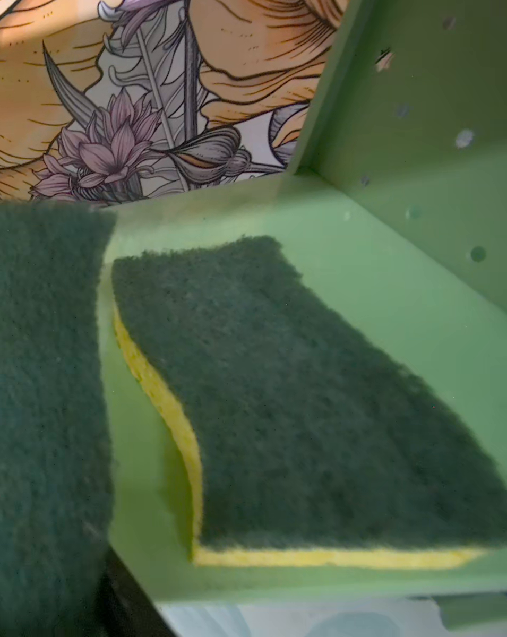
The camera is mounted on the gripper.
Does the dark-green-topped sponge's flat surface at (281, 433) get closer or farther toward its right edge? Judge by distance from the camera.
Farther.
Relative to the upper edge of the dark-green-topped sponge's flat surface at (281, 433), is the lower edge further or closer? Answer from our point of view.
Closer.
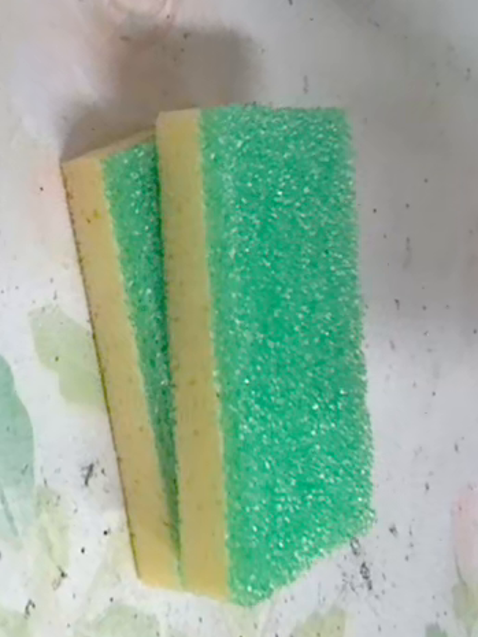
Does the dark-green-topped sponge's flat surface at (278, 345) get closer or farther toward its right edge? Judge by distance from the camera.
Farther.
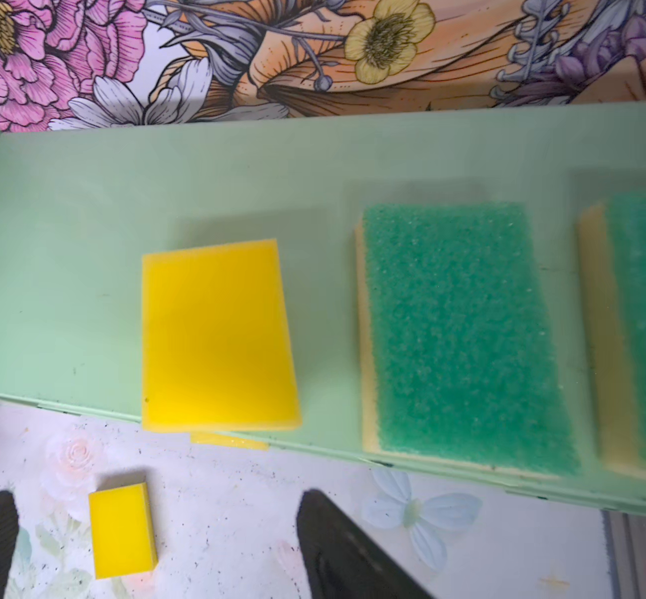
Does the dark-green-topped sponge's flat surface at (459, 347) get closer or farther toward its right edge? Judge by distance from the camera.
Farther.
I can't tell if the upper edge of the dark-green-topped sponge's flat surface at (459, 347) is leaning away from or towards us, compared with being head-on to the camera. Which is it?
Away from us.
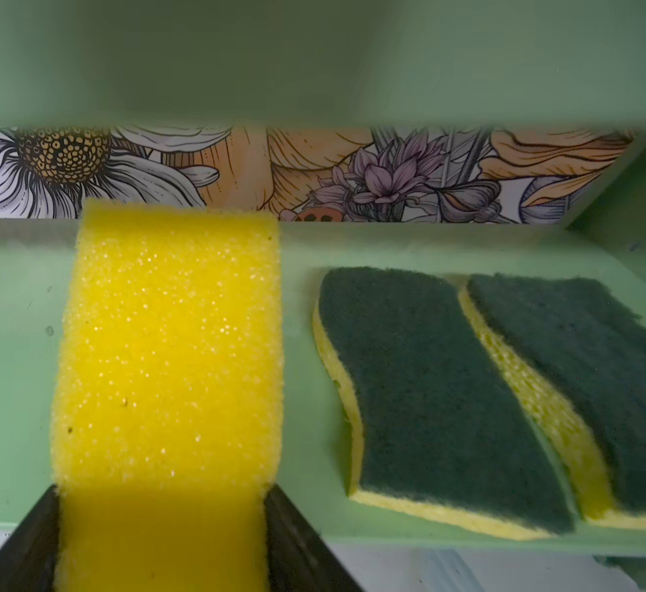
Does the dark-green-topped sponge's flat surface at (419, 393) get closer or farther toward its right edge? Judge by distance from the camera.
Farther.
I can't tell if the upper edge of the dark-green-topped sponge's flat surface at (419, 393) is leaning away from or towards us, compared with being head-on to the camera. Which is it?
Away from us.
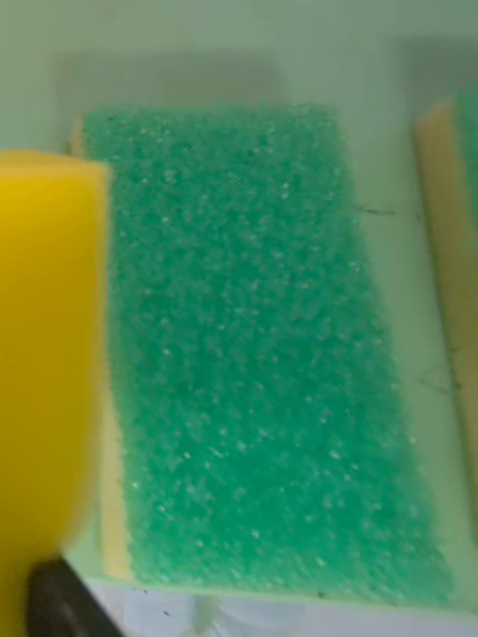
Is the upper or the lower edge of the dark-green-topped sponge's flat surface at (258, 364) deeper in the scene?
The upper edge.
